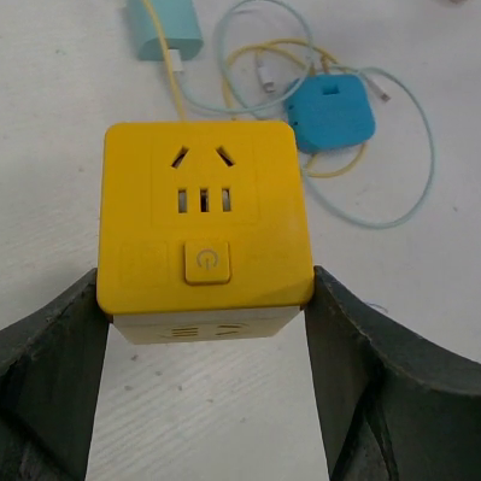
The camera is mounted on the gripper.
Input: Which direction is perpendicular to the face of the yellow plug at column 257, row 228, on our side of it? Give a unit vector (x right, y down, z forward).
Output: (0.12, -0.31, -0.94)
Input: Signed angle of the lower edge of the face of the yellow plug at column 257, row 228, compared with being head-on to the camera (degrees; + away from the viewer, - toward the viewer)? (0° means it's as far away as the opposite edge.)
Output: -20
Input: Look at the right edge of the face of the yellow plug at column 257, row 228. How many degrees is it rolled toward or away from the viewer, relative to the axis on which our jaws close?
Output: 5° away from the viewer
